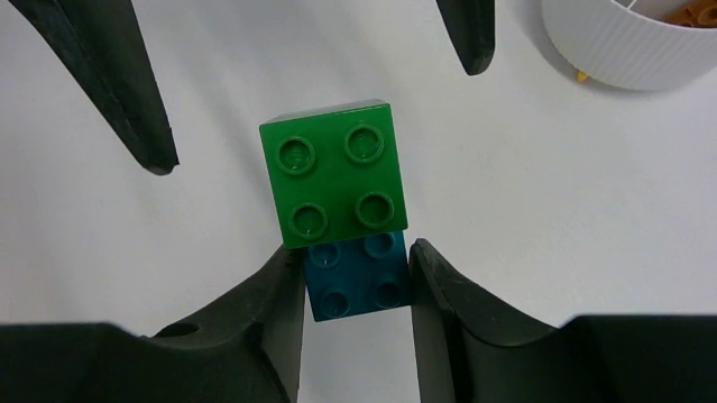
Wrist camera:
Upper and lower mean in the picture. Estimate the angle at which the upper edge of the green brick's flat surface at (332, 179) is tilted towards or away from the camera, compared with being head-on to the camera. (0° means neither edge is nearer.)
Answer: towards by 11 deg
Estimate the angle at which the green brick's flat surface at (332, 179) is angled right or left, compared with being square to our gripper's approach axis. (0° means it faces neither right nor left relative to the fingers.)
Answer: right by 1 deg
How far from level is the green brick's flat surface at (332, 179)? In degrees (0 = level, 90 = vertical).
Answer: 30 deg
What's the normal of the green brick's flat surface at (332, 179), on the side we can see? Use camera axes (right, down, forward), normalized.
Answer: [0.00, 0.23, -0.97]
